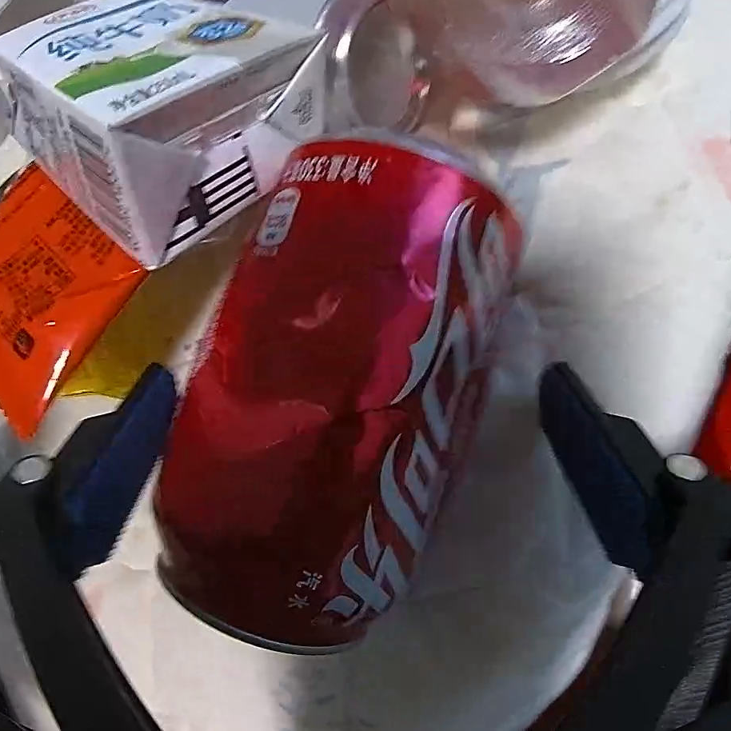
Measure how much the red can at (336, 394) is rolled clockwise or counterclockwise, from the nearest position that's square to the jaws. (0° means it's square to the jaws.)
22 deg clockwise
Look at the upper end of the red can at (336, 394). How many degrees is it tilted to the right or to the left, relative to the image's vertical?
20 deg to the right
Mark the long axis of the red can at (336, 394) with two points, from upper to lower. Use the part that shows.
(424, 142) and (242, 638)
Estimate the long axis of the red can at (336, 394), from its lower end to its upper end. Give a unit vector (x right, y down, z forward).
x=0.33, y=-0.94, z=0.03
